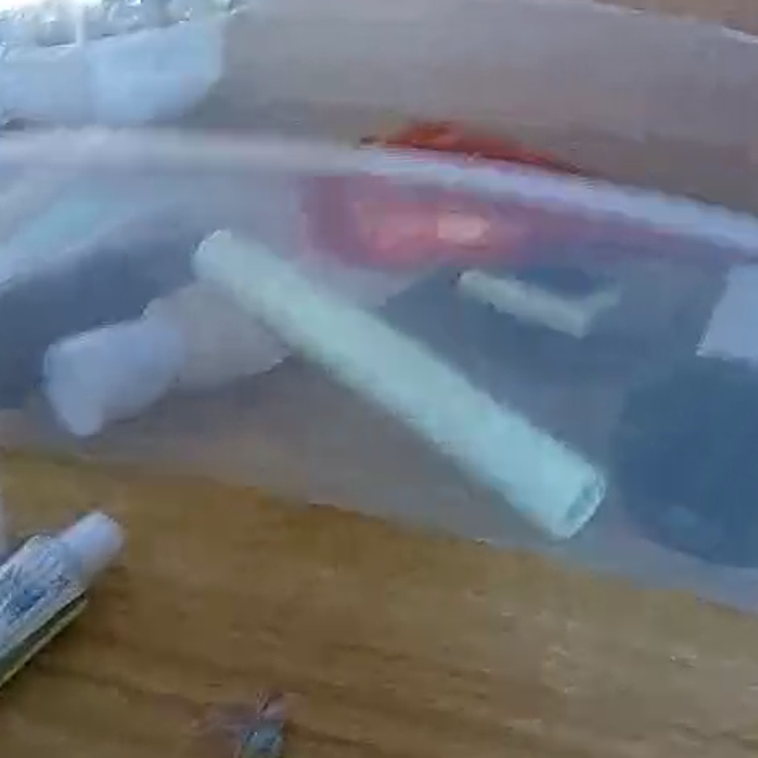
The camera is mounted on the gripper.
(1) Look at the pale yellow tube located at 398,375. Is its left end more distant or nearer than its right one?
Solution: nearer
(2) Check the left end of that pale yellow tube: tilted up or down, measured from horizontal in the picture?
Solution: up
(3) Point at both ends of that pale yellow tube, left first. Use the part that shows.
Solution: 200,242 and 590,518
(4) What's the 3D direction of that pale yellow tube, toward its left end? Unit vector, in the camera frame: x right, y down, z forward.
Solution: x=-0.81, y=-0.58, z=-0.12
